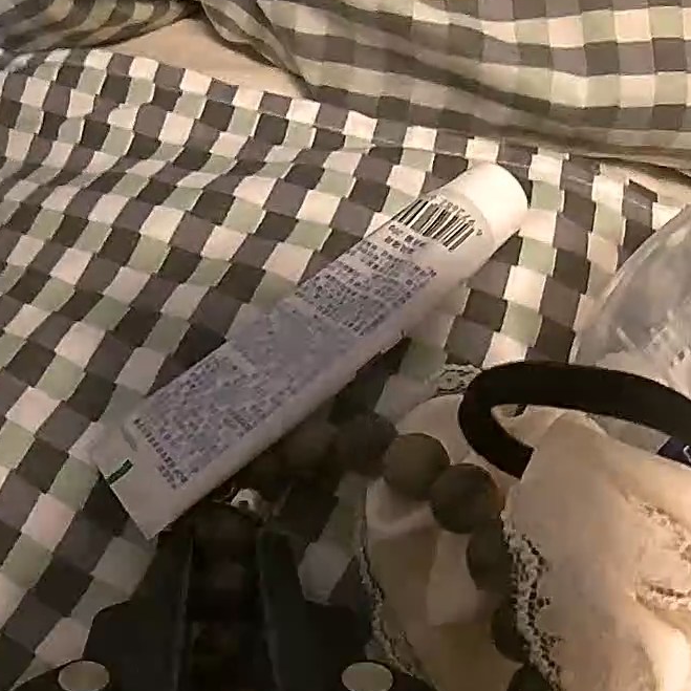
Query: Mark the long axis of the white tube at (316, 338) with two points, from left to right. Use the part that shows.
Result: (115, 498) and (513, 177)
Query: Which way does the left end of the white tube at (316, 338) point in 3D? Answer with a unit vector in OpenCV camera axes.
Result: x=-0.74, y=0.61, z=-0.29
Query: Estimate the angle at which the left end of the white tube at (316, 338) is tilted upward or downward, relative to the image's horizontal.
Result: Down by 39 degrees
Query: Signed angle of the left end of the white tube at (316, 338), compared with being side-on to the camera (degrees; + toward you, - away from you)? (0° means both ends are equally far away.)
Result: 18
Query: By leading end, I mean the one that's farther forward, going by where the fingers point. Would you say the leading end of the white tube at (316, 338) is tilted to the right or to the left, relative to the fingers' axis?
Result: Right
